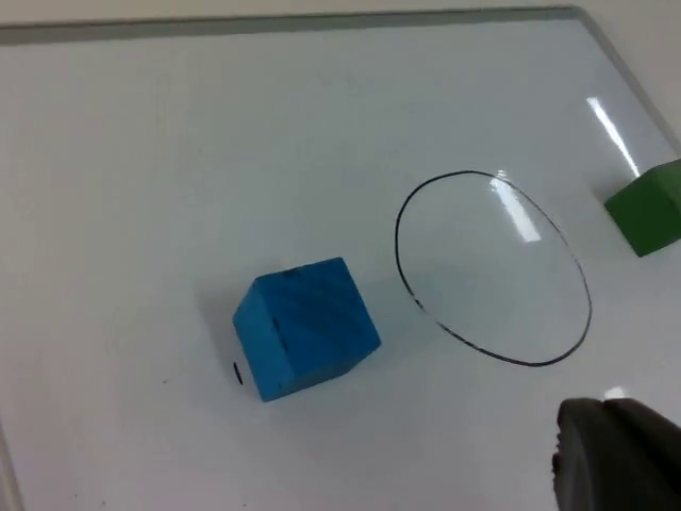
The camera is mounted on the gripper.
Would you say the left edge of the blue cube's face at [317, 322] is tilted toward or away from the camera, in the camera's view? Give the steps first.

Normal (right, down, forward): x=0.32, y=-0.47, z=-0.82
Result: Toward the camera.

